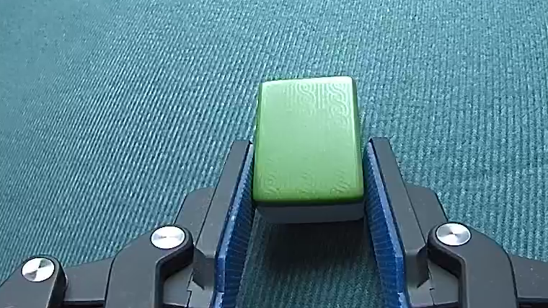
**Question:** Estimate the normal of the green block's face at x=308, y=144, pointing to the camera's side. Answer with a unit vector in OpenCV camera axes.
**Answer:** [-0.18, -0.43, -0.89]

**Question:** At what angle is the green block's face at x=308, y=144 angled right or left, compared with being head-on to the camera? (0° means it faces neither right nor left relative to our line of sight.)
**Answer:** 7 degrees left

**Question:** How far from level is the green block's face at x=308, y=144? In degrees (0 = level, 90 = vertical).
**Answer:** 9 degrees

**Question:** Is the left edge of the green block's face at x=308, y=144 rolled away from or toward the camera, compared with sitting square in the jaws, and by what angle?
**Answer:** 6 degrees away from the camera

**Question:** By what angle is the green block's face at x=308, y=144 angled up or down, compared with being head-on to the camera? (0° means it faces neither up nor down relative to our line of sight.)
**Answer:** 27 degrees up

